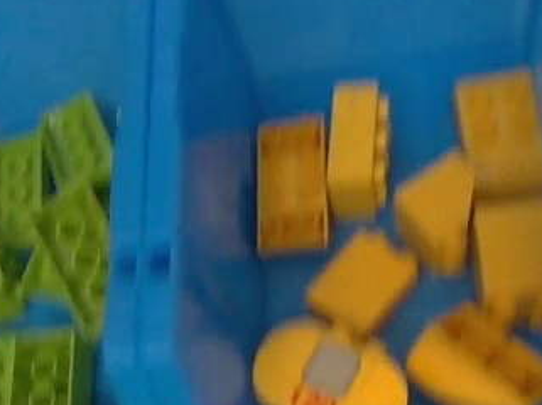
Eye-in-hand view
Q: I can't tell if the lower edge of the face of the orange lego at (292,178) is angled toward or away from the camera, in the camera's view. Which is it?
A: Toward
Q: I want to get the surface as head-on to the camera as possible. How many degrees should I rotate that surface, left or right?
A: Turn it 13 deg right
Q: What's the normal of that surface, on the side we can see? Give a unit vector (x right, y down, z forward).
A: x=-0.22, y=-0.50, z=-0.84
